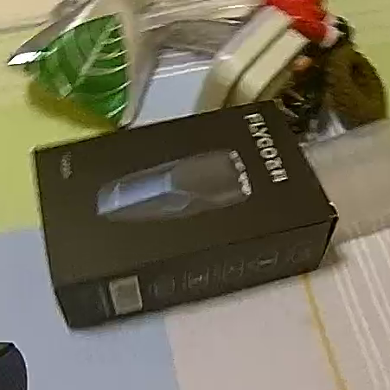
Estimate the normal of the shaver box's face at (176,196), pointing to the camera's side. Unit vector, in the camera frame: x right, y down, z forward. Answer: [0.01, -0.53, -0.85]
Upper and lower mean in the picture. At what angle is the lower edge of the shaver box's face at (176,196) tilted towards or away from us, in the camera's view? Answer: Towards us by 32°
